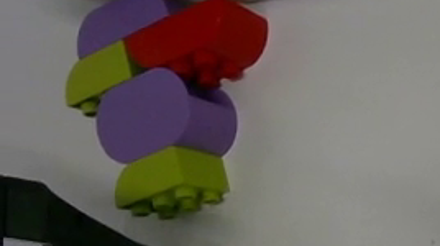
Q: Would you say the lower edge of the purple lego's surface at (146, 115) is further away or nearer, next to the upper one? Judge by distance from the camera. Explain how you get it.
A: Normal (right, down, forward): [-0.69, -0.17, -0.71]
Result: Nearer
